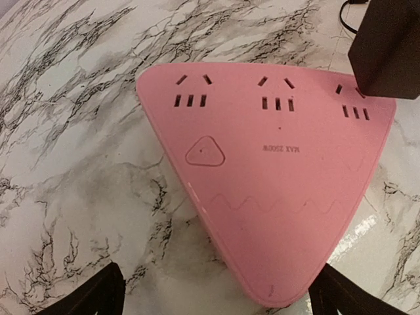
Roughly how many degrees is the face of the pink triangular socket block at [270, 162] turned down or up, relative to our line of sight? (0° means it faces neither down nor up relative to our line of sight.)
22 deg up.
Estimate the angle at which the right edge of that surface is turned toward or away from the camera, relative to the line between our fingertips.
4 deg toward the camera.
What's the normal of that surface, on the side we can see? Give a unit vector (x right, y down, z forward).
x=-0.11, y=-0.40, z=-0.91
